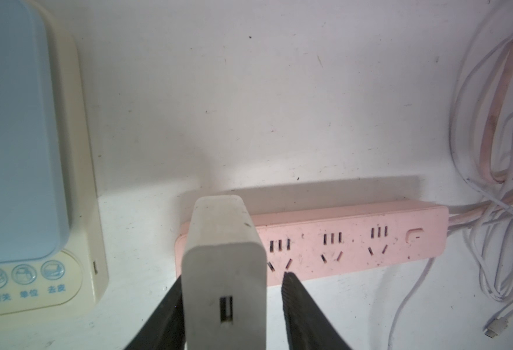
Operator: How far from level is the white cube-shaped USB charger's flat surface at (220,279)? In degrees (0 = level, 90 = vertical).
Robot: 3 deg
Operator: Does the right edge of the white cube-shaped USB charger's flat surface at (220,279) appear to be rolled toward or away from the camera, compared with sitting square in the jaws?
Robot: away
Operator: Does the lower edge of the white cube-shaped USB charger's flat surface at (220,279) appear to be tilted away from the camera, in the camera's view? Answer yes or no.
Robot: yes
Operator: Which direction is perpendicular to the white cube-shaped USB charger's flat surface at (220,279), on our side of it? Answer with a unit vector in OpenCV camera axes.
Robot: x=0.24, y=0.18, z=-0.95
